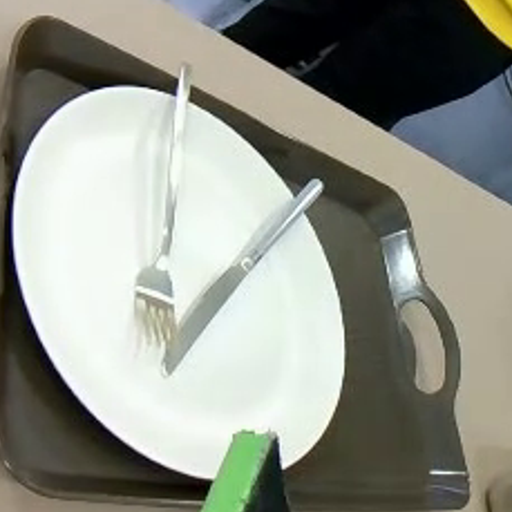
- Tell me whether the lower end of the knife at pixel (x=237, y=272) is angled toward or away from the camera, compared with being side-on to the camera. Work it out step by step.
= Ends: lower (x=157, y=366); upper (x=318, y=180)
Axis, upper to lower (right, down, forward): x=-0.48, y=0.55, z=-0.68
Result: toward the camera
